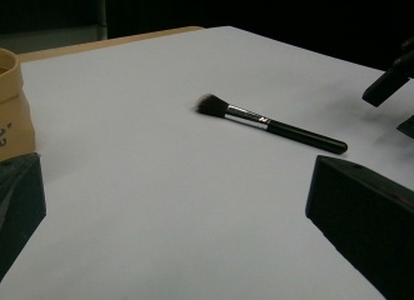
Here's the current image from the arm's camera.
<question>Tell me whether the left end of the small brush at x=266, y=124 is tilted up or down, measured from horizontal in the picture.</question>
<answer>up</answer>
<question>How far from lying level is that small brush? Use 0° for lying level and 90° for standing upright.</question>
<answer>1 deg</answer>
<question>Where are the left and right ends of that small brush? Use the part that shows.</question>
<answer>x=198, y=102 and x=346, y=150</answer>
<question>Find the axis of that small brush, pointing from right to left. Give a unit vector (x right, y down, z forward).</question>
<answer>x=-0.92, y=-0.36, z=0.16</answer>
